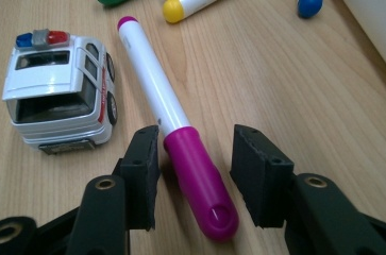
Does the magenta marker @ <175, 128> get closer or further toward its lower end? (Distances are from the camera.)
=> closer
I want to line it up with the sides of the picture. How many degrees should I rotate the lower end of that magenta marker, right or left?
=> turn it left by 25°
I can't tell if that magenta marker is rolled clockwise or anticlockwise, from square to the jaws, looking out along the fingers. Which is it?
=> anticlockwise
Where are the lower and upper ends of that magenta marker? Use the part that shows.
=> <226, 240> and <124, 17>
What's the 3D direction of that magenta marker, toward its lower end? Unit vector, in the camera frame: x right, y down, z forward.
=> (0.41, 0.82, -0.40)
